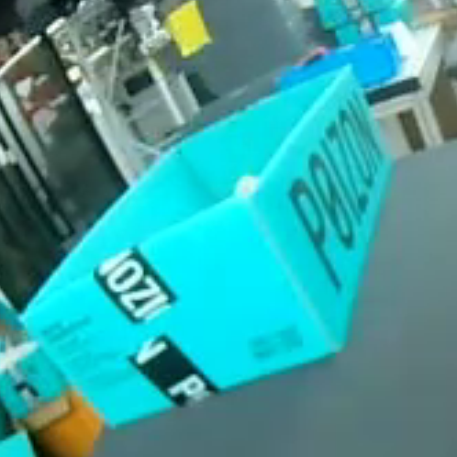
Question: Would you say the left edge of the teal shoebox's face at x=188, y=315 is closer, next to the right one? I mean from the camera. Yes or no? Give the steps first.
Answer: Normal (right, down, forward): x=-0.30, y=0.48, z=-0.83
Result: No.

